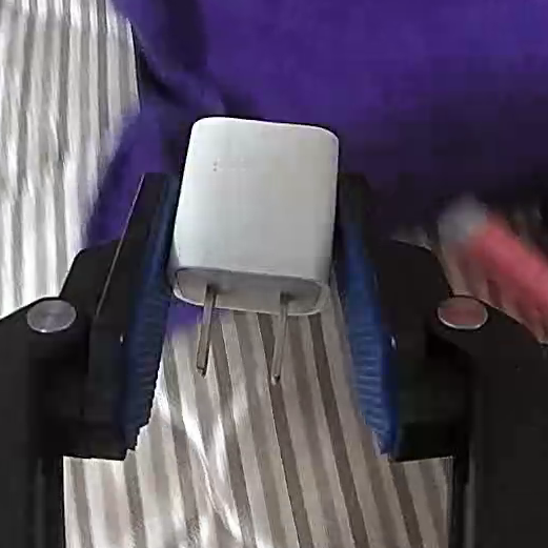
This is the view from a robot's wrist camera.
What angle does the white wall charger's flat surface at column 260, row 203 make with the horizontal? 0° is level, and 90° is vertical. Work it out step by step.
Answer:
Normal (right, down, forward): [0.10, -0.17, -0.98]
Up: [0.06, -0.33, -0.94]
Result: 10 degrees
